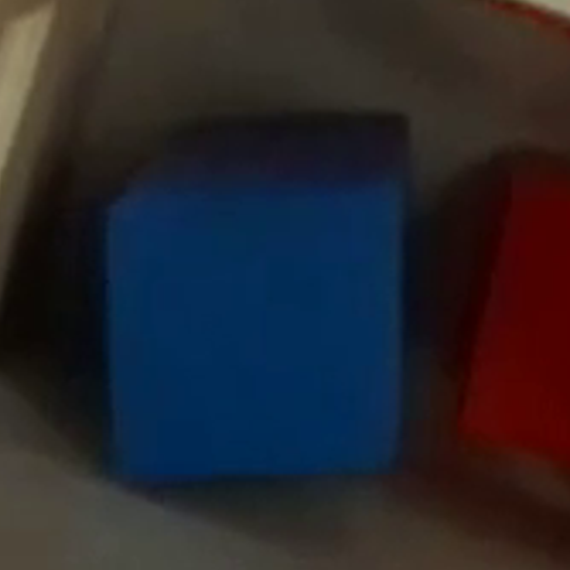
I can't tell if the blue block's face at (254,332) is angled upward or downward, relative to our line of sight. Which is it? Downward.
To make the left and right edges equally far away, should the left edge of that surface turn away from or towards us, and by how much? Turn it 2 degrees away from us.
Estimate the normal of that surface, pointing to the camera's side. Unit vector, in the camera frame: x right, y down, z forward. x=0.05, y=0.14, z=-0.99
